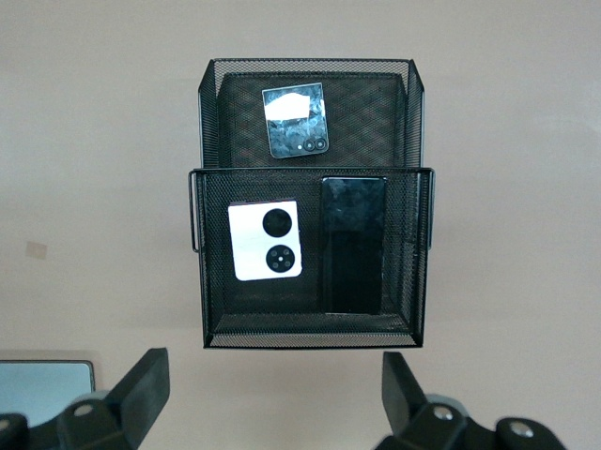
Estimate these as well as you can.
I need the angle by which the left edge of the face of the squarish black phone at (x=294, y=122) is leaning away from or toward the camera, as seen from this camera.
1 deg away
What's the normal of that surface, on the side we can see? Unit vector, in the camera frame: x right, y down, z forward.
(0.00, 0.18, -0.98)
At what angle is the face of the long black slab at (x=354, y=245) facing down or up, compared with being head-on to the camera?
13 deg down
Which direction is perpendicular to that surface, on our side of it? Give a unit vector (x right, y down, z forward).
(0.00, 0.16, -0.99)
